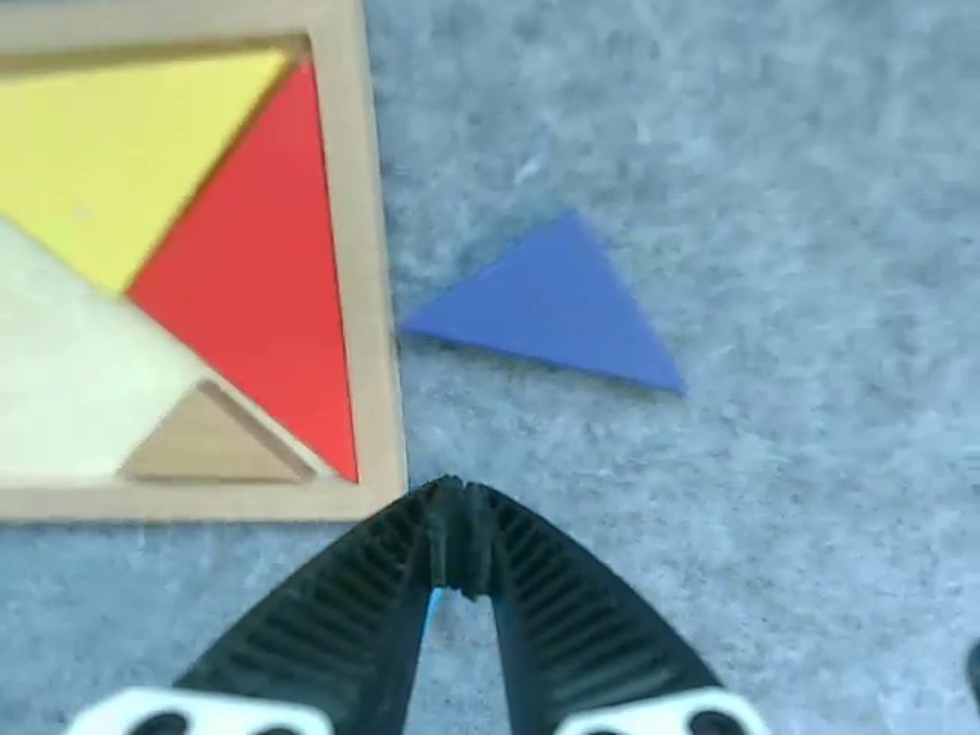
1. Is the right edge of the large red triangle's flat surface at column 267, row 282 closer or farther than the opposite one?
Closer.
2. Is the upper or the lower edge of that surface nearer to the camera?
Upper.
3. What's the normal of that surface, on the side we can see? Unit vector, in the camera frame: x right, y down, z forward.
(-0.07, 0.27, -0.96)
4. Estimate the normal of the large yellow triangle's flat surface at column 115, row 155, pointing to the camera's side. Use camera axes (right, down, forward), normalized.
(-0.10, 0.25, -0.96)
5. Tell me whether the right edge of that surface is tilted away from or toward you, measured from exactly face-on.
Toward.
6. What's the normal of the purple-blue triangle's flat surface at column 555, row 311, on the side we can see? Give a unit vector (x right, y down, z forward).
(-0.11, 0.25, -0.96)
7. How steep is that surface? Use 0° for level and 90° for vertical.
1°.
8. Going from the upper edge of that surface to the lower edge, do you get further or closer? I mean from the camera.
Further.
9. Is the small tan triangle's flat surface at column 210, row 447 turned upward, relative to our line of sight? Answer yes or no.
No.
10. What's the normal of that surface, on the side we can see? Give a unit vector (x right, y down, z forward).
(-0.06, 0.28, -0.96)
